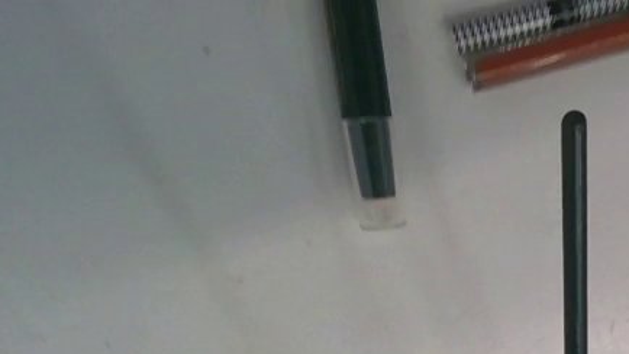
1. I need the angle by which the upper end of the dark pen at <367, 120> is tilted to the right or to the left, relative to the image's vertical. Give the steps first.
Ends: upper <352, 0>; lower <380, 228>
Result: to the left by 7 deg
